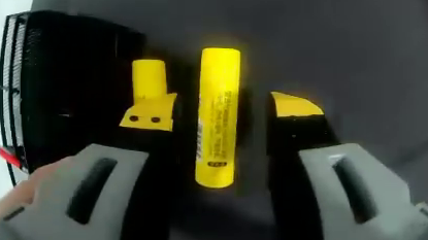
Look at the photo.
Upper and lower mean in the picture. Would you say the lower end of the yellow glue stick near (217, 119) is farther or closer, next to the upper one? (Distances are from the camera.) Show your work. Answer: Ends: lower (212, 188); upper (222, 48)
Axis, upper to lower (right, down, forward): (-0.06, 0.98, 0.20)
Result: Farther.
